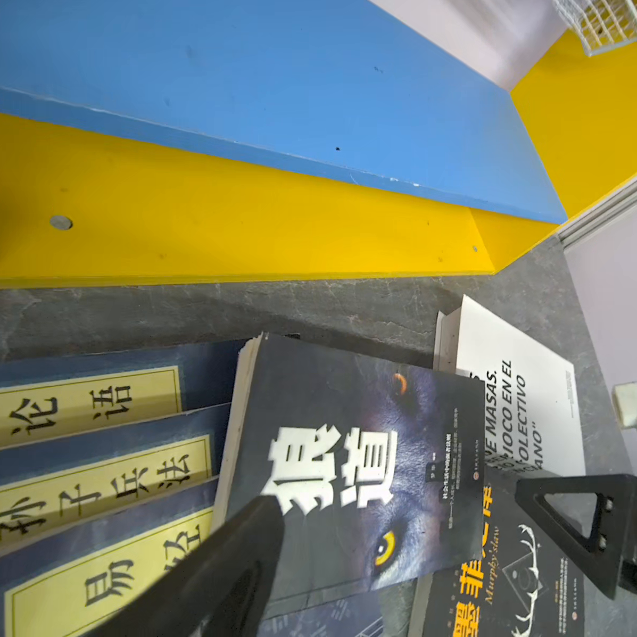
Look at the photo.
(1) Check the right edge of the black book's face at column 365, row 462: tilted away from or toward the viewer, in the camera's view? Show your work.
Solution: Normal (right, down, forward): (0.42, -0.17, -0.89)
Result: Away
